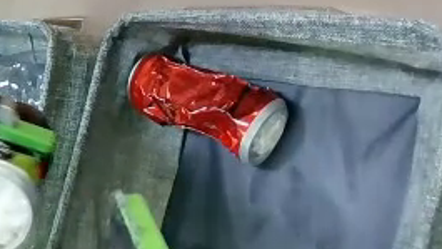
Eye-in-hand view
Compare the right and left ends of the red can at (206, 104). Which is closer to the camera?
right

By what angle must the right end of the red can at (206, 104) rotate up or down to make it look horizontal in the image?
turn it 19 degrees up

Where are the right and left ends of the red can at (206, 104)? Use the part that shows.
(283, 132) and (129, 78)

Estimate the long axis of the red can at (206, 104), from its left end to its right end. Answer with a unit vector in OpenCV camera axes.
x=0.79, y=0.29, z=-0.53

